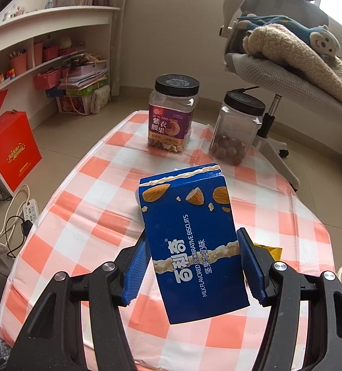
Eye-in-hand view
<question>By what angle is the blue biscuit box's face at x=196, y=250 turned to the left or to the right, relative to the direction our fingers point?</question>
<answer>right by 2°</answer>
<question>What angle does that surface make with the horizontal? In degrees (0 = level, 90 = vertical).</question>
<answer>30°</answer>
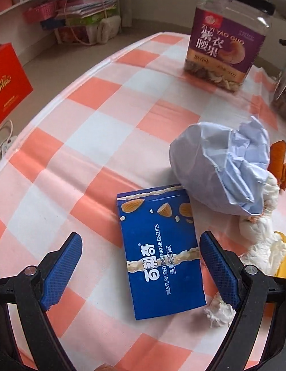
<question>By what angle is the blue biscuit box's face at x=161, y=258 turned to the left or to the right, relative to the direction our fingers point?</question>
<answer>left by 3°</answer>
